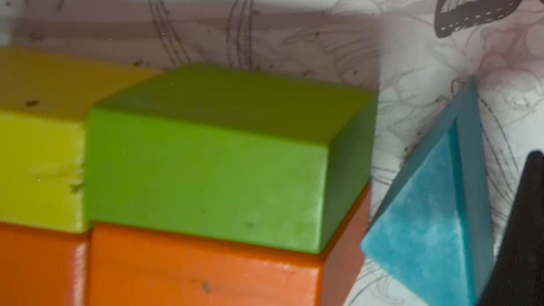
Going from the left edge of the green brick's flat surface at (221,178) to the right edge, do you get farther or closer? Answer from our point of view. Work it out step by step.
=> Normal (right, down, forward): (-0.52, 0.45, -0.73)
Result: closer
